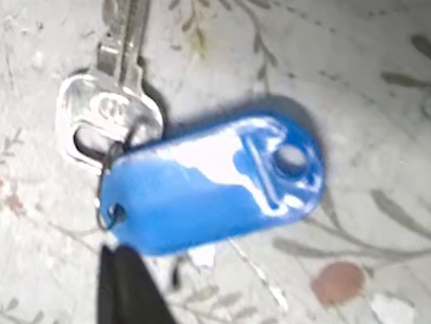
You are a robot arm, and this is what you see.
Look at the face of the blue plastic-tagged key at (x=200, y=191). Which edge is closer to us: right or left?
right
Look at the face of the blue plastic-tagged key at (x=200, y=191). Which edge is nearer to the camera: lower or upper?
upper
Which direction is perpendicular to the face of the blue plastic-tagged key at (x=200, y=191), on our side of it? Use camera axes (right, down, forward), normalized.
x=-0.19, y=0.31, z=-0.93
